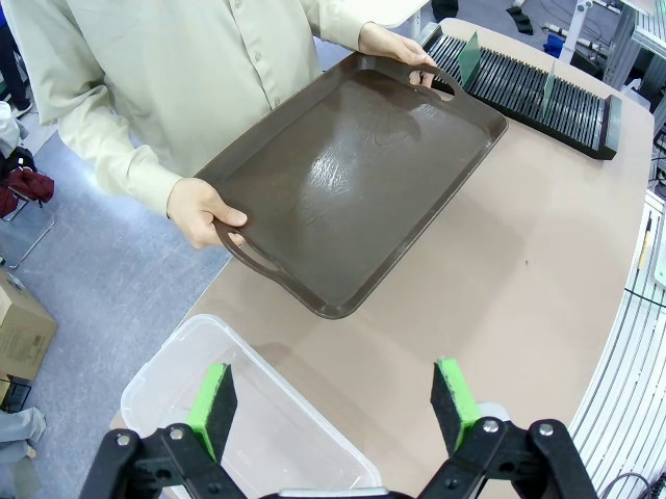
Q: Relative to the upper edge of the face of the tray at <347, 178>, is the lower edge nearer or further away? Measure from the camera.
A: nearer
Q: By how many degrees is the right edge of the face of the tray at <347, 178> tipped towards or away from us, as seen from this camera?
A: 8° towards us
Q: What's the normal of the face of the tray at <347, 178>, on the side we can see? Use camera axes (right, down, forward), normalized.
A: (-0.14, -0.42, -0.89)
